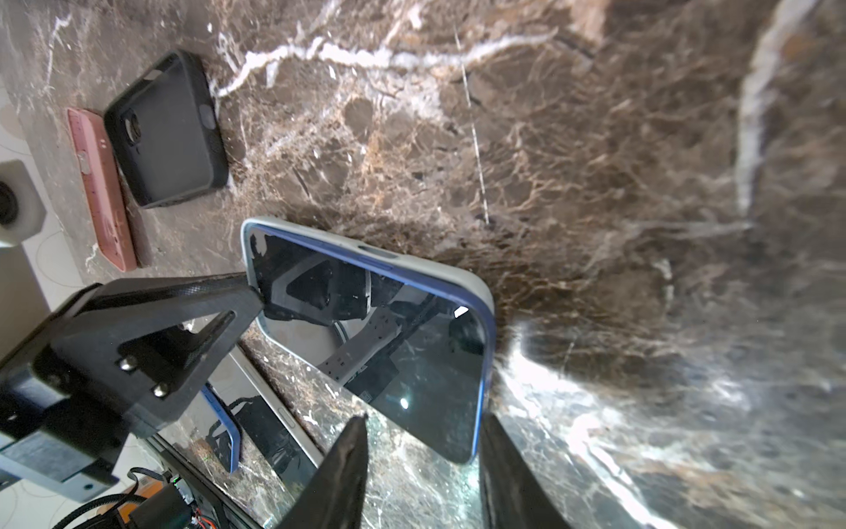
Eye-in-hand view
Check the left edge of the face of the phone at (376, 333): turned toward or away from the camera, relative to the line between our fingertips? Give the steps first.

Normal (right, down, forward): x=-0.54, y=0.30, z=-0.79
Line between the fingertips: x=1.00, y=0.00, z=0.01
Result: Away

